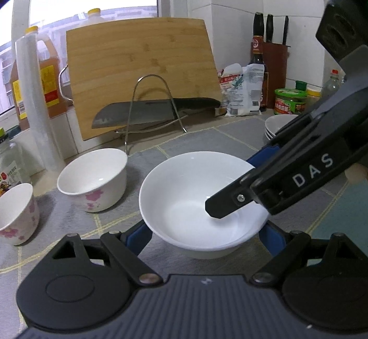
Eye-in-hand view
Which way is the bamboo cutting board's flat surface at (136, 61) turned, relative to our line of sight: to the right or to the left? right
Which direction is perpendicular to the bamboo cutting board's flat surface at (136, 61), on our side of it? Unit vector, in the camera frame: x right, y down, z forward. [0.46, 0.13, -0.88]
